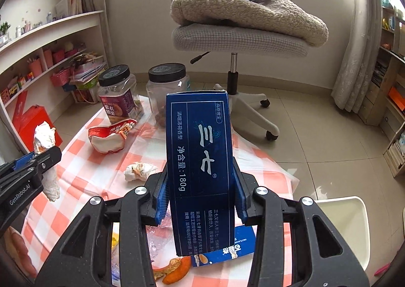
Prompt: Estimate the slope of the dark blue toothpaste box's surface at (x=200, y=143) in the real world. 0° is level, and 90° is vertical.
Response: 45°

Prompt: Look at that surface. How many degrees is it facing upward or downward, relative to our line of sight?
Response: down by 2°

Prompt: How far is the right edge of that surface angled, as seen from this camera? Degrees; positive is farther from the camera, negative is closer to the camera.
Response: 4

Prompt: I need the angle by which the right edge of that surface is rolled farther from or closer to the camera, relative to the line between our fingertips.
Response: farther by 5°

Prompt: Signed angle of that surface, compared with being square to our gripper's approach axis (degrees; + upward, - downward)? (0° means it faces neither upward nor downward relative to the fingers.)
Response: 20

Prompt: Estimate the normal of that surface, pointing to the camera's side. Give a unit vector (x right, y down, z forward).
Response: (0.08, 0.04, -1.00)

